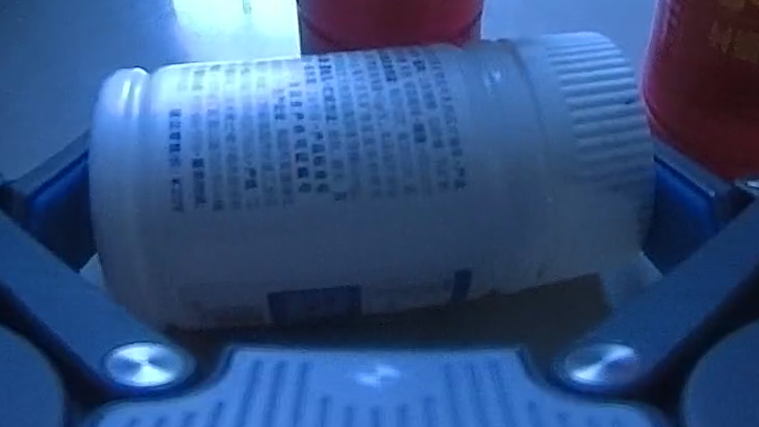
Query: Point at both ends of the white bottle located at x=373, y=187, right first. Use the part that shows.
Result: x=651, y=139 and x=92, y=213
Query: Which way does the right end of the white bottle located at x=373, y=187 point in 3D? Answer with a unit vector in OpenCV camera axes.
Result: (0.99, -0.14, 0.09)
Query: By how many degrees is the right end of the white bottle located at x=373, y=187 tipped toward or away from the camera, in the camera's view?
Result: away by 6 deg
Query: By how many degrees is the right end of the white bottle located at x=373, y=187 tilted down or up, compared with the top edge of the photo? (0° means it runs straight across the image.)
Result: up by 8 deg
